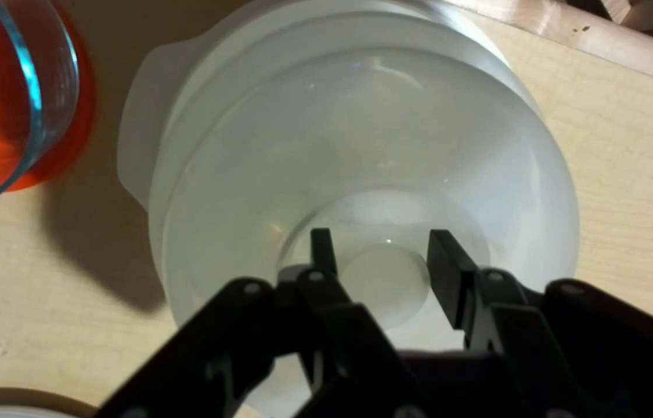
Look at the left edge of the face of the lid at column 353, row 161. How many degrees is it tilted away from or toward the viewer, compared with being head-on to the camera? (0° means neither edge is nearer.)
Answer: Toward the viewer by 10 degrees.
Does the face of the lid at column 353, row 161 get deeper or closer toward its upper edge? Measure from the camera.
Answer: Closer.
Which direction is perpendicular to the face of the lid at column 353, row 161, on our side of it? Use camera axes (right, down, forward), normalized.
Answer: (0.12, 0.33, -0.94)
